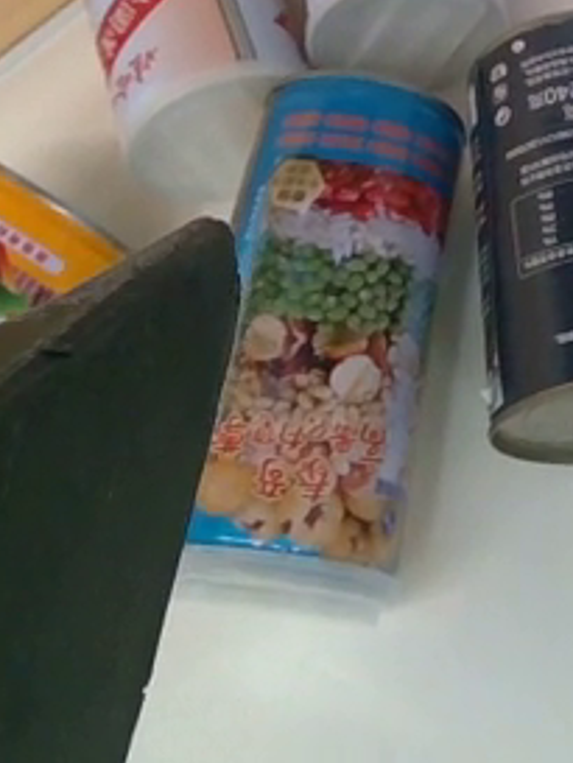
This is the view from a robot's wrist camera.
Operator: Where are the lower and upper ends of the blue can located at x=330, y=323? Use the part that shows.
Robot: x=308, y=592 and x=352, y=75
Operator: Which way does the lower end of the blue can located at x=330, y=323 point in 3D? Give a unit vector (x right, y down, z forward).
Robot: x=-0.07, y=0.97, z=-0.24
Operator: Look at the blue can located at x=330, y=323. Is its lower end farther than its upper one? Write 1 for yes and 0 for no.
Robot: 0
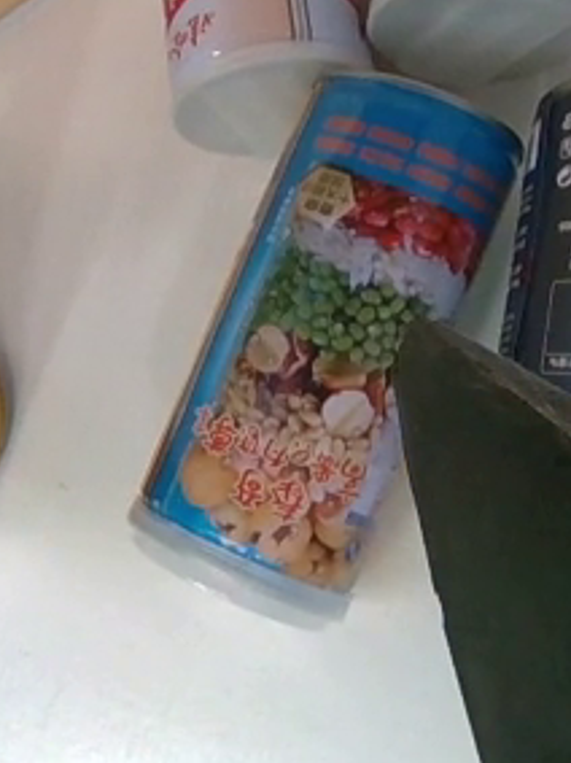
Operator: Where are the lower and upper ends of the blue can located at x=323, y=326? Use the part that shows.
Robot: x=231, y=571 and x=414, y=82
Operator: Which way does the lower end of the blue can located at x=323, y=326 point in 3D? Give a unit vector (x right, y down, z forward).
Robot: x=-0.36, y=0.93, z=-0.04
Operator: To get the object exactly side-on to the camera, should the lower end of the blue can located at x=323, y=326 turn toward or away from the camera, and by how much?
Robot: Turn it away from the camera by 6 deg.
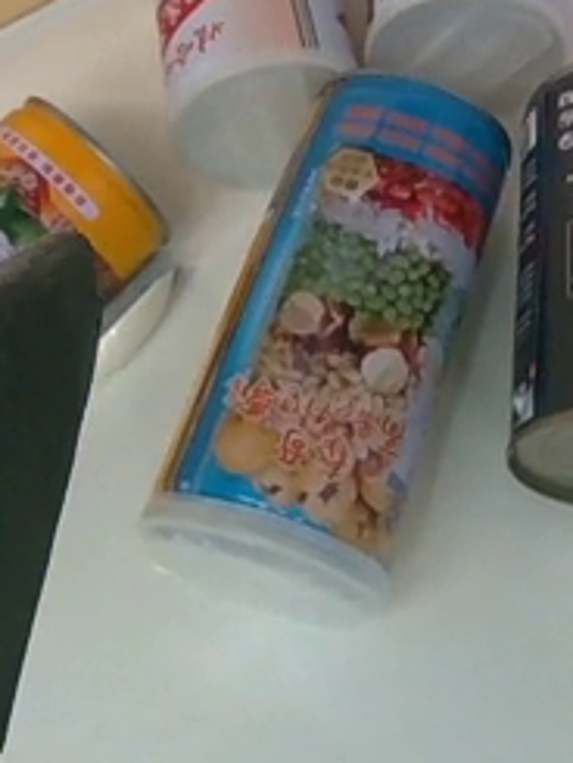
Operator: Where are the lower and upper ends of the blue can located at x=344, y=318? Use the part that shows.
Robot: x=253, y=566 and x=430, y=86
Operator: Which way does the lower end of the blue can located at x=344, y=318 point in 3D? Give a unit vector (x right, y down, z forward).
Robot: x=-0.34, y=0.89, z=-0.32
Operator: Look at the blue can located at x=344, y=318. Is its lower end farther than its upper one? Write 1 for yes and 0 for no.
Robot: 0
